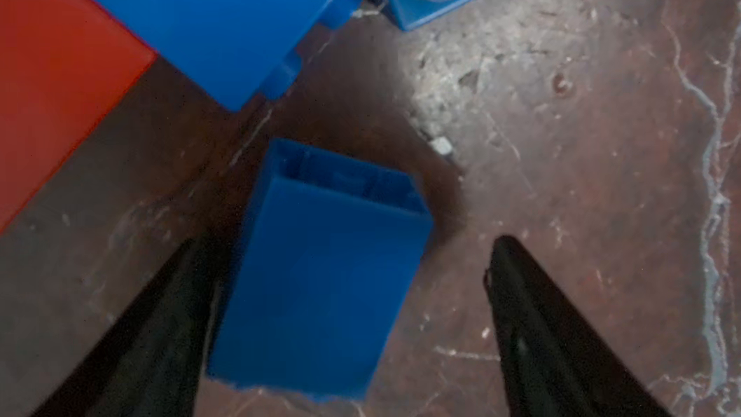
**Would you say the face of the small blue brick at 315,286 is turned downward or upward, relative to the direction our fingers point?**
Up.

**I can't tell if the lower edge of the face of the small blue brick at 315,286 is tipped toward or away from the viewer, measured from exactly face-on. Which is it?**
Away.

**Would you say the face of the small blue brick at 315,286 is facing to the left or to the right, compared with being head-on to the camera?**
Right.

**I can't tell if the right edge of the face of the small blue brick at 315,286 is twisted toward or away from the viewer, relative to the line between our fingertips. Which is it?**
Away.

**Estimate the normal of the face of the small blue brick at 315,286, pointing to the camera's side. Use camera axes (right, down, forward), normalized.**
(0.20, 0.54, -0.82)

